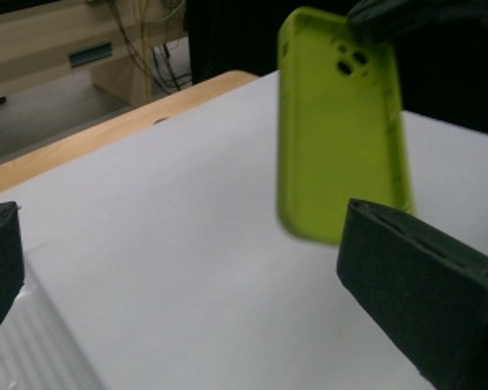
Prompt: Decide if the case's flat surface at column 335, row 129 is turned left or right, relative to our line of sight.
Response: Right

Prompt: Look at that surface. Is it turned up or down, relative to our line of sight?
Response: Up

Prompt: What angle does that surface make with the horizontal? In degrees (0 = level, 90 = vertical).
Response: 34°

